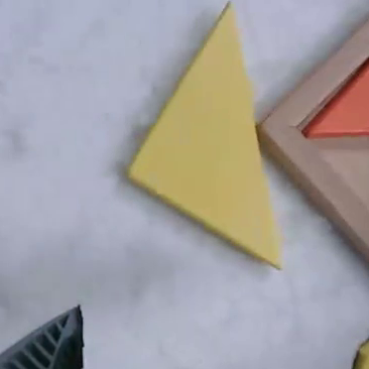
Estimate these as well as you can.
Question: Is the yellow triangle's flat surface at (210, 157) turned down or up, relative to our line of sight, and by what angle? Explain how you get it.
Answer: Normal (right, down, forward): [0.22, -0.06, -0.97]
Result: 7 degrees up

